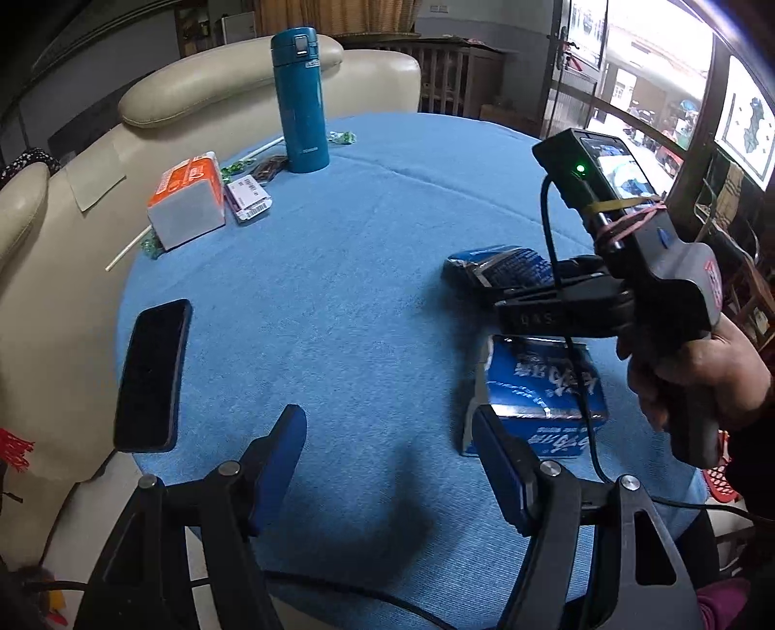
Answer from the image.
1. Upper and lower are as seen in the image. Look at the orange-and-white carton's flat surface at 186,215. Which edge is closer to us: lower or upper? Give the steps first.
Normal (right, down, forward): x=0.44, y=0.70, z=-0.56
Result: The upper edge.
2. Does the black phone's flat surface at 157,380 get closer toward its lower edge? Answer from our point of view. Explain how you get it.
Normal (right, down, forward): x=0.02, y=-0.61, z=-0.79
Result: Yes.
